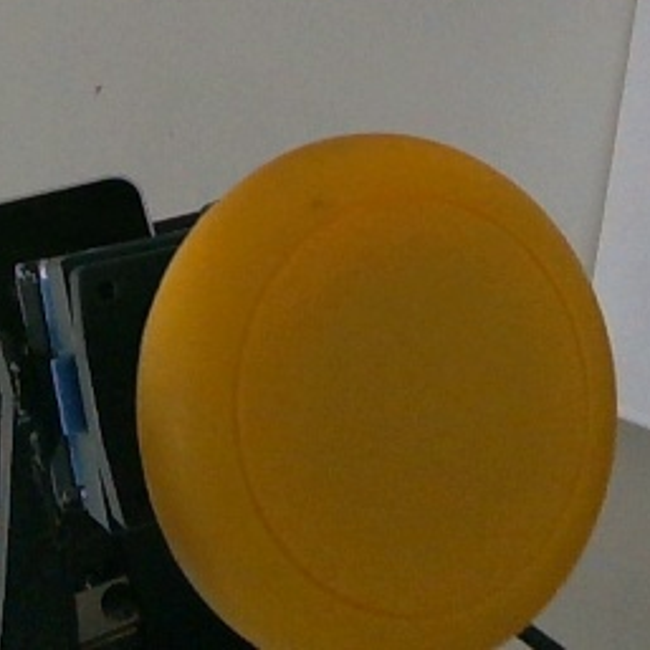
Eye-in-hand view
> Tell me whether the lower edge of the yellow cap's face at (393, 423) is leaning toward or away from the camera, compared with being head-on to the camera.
away
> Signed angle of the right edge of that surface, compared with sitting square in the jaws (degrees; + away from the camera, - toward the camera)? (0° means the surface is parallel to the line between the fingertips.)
6
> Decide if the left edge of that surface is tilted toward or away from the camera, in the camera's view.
toward
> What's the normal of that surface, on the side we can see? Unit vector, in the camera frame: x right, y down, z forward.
(0.22, 0.13, -0.97)
